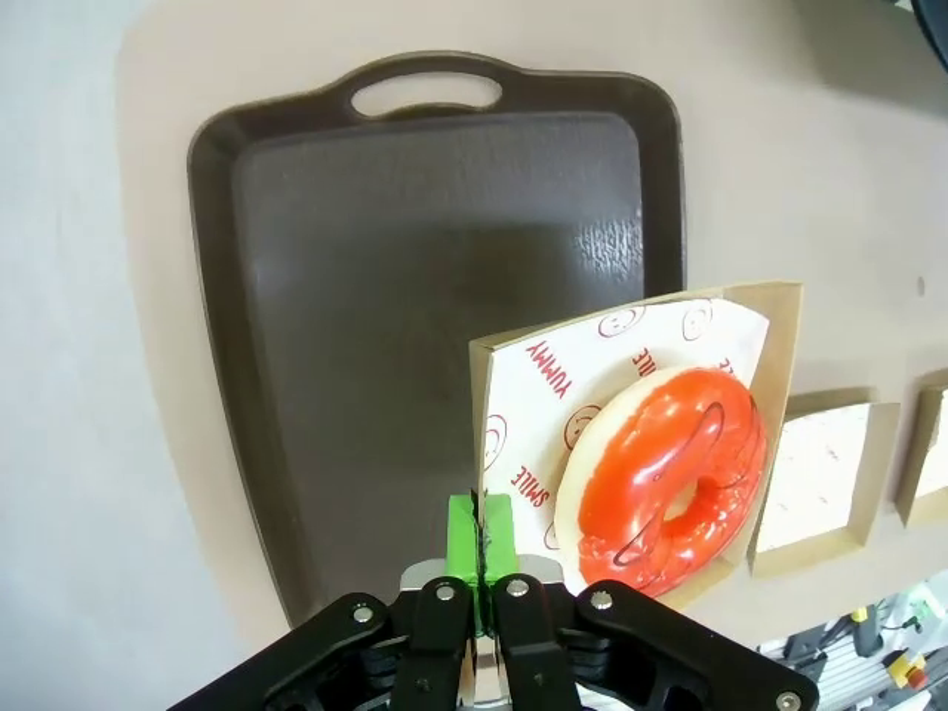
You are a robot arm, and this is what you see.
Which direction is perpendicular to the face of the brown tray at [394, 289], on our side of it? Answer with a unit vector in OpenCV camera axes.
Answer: [0.04, 0.27, -0.96]
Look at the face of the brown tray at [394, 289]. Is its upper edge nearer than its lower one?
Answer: Yes
